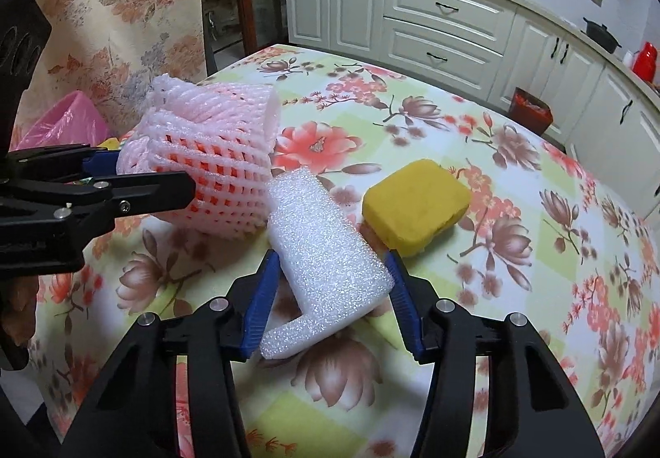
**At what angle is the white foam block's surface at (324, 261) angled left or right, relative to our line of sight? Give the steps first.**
Normal (right, down, forward): [-0.07, -0.48, -0.87]
Result: 6° left.

